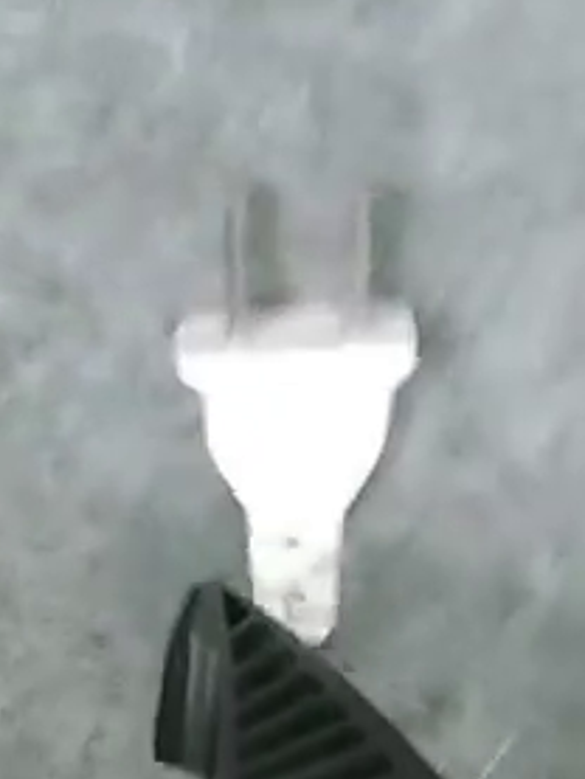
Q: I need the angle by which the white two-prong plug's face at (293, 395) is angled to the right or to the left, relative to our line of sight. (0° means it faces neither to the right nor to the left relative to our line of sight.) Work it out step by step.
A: Normal (right, down, forward): (0.12, 0.44, -0.89)
Result: 8° to the right
